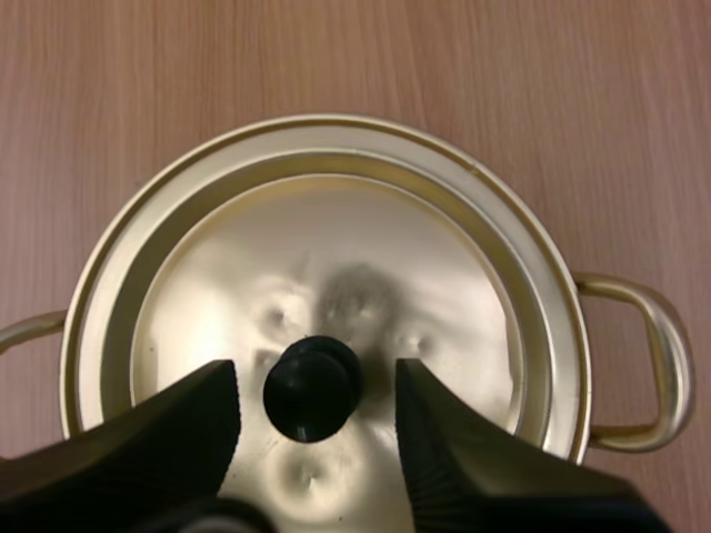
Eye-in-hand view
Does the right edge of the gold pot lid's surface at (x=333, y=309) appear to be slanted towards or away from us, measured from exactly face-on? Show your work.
Normal (right, down, forward): [-0.09, -0.10, -0.99]
Result: towards

